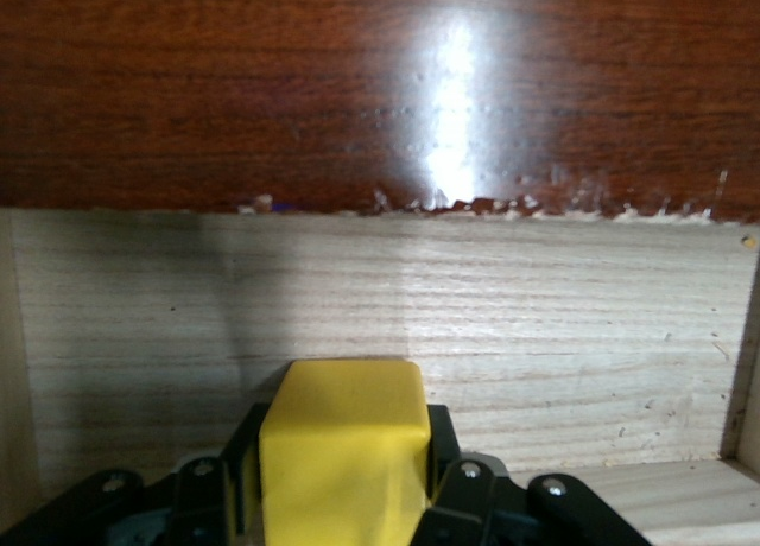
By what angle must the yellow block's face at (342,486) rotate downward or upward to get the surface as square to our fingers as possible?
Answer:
turn it 2 degrees up
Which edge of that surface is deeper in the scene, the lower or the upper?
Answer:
lower
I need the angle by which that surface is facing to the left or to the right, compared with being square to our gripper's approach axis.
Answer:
1 degree right
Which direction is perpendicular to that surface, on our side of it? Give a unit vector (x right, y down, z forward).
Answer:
(0.01, 0.18, -0.98)
